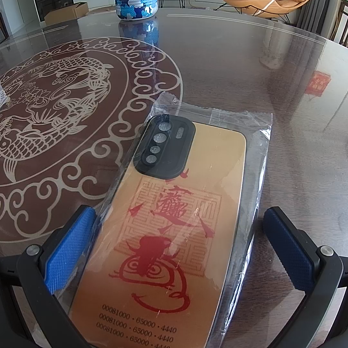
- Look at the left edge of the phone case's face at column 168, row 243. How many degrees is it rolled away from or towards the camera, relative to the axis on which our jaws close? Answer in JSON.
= {"direction": "towards", "degrees": 1}
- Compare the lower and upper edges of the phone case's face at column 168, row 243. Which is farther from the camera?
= The upper edge.
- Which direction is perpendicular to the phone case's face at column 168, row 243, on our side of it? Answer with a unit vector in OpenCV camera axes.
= x=0.01, y=-0.49, z=-0.87
